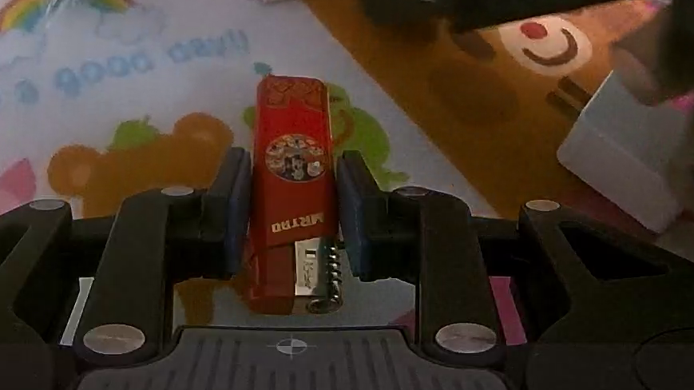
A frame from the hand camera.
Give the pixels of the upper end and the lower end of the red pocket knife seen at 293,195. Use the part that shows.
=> 295,75 and 291,313
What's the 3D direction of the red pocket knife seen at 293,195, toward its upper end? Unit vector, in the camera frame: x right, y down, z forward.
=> [-0.04, -0.87, 0.49]
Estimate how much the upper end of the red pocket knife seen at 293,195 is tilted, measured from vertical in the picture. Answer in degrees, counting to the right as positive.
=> 1
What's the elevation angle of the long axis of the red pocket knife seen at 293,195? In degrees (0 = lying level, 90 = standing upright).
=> 5 degrees
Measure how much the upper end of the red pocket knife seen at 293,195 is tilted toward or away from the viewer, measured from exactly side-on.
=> 31 degrees away
